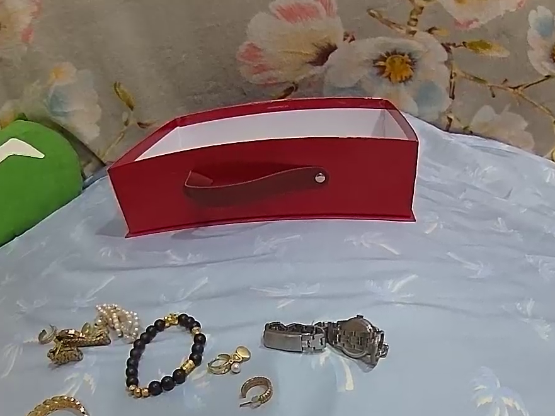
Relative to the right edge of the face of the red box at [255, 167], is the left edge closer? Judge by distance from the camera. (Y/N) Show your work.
Normal (right, down, forward): (-0.11, 0.44, -0.89)
Result: N
